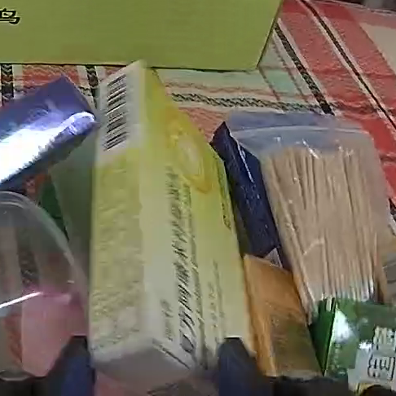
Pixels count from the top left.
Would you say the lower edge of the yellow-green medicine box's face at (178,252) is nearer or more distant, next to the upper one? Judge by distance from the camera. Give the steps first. Normal (right, down, forward): [0.78, -0.50, -0.37]
Result: nearer
